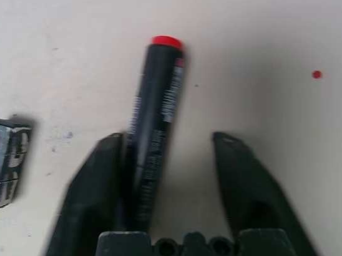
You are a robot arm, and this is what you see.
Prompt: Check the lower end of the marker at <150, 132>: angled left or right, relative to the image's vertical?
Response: left

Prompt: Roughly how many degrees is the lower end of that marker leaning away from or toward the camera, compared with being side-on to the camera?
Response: toward by 5°

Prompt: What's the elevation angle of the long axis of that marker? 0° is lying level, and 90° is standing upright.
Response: 2°

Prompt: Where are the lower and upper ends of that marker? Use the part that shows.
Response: <131, 229> and <168, 36>

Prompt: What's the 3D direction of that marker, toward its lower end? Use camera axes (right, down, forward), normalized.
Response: [-0.18, 0.98, -0.10]

